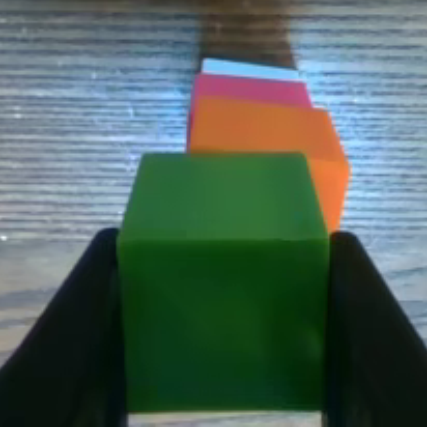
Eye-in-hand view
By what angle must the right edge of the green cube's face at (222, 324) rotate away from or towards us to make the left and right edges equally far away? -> 0°.
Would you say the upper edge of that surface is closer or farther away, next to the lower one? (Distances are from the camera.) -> Closer.
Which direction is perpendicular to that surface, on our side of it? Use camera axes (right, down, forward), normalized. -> x=-0.01, y=0.32, z=-0.95
